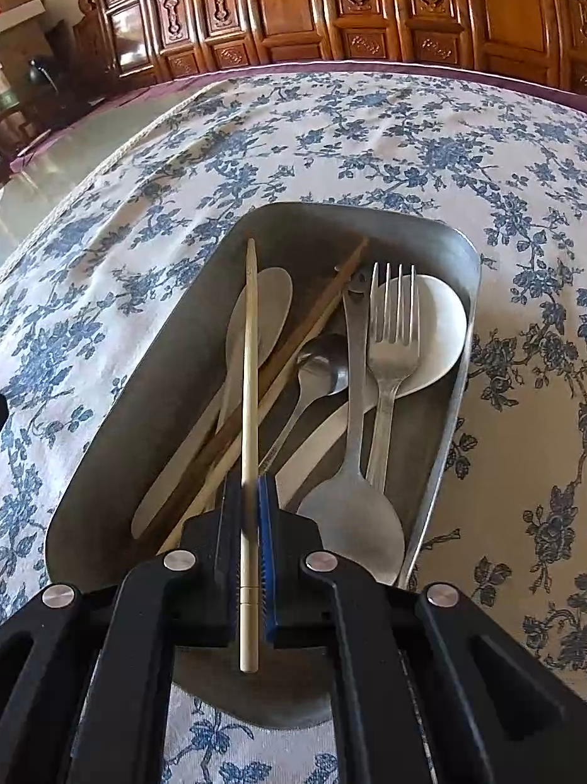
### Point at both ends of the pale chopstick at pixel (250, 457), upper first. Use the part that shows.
(250, 239) and (250, 672)

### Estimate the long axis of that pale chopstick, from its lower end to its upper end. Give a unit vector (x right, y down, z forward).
(-0.06, -0.84, 0.54)

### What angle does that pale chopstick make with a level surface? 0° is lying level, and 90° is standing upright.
3°.

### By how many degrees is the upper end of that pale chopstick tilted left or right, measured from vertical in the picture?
0°.

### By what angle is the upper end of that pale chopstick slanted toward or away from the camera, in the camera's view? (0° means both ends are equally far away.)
Away by 33°.

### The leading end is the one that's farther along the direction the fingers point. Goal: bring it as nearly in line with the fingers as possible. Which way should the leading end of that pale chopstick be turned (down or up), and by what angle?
Turn it down by 42°.

